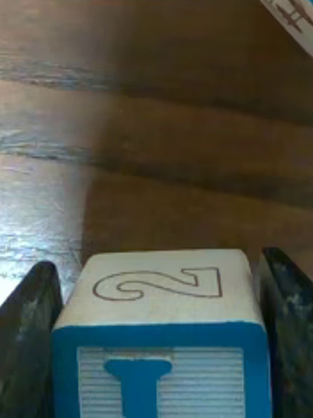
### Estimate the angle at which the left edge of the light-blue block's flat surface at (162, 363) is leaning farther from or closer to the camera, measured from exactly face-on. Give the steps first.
Normal (right, down, forward): (-0.02, 0.15, -0.99)
Result: 1° farther

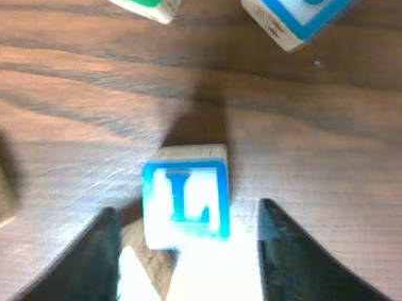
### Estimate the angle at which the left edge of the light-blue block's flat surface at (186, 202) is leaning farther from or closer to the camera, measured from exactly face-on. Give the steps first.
Normal (right, down, forward): (-0.05, 0.17, -0.98)
Result: 6° farther

